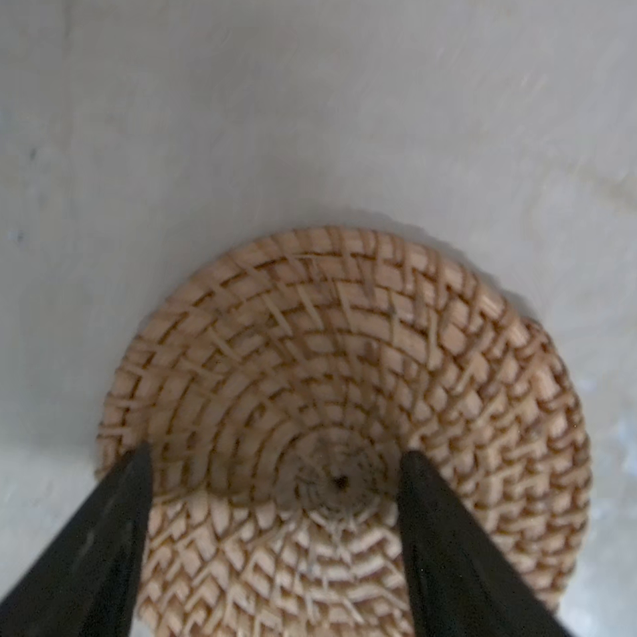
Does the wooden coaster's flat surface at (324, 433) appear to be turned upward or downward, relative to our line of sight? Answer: Downward
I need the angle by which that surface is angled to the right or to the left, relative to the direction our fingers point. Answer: To the left by 2 degrees
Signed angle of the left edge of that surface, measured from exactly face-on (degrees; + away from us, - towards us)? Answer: -4
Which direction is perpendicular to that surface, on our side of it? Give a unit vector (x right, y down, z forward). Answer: x=0.06, y=0.23, z=-0.97
